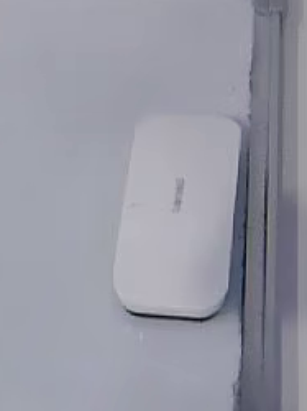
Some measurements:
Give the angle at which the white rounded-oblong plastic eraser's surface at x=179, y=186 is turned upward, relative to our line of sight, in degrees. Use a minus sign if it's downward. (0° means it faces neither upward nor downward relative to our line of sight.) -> 38
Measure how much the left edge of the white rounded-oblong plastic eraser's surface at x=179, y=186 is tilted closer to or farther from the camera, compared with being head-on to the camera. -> 0°
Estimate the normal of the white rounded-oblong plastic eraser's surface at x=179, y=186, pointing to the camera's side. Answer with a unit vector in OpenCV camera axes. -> (-0.03, -0.60, -0.80)
